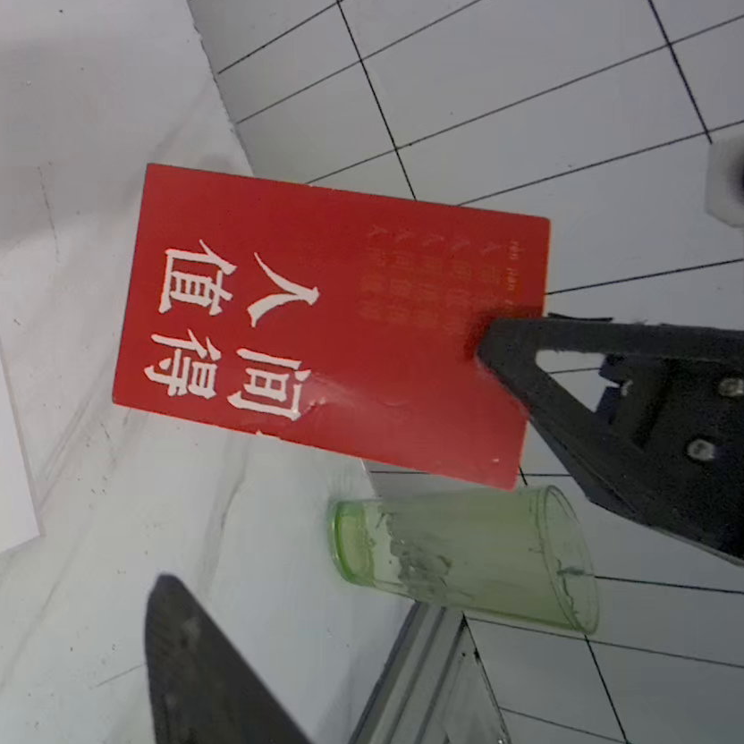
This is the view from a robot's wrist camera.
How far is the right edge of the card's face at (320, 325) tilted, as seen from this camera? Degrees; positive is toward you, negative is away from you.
-23

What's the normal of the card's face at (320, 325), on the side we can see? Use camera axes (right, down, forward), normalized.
[0.44, 0.03, -0.90]

